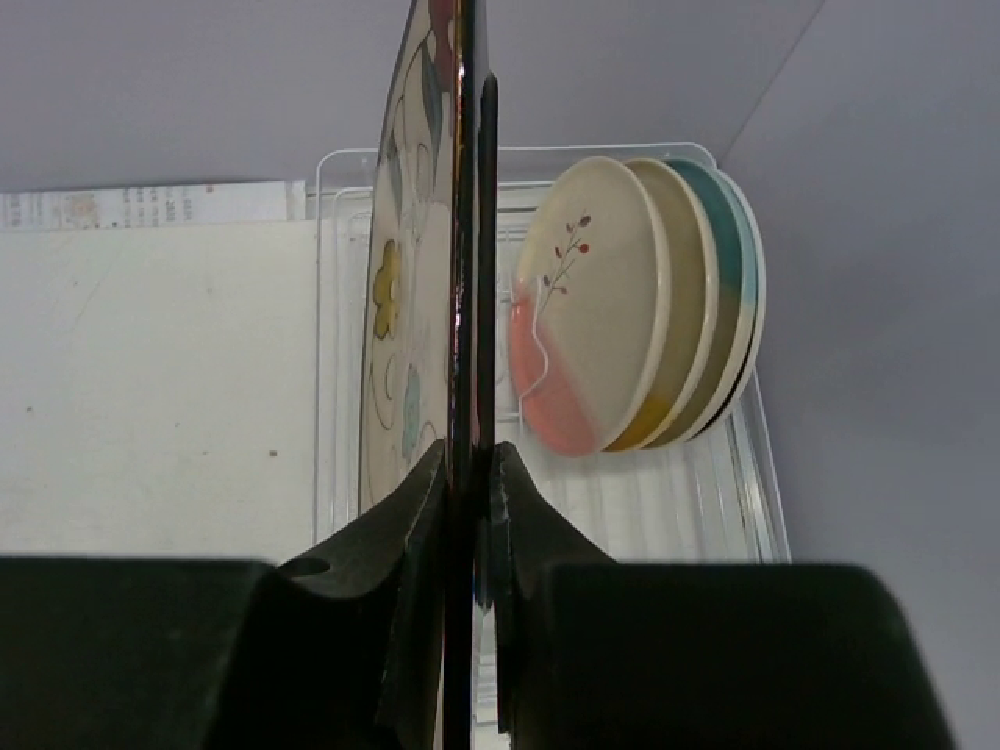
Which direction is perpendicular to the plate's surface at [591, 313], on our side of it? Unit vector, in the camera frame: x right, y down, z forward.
(-0.91, -0.04, -0.42)
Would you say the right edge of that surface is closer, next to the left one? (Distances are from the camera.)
yes
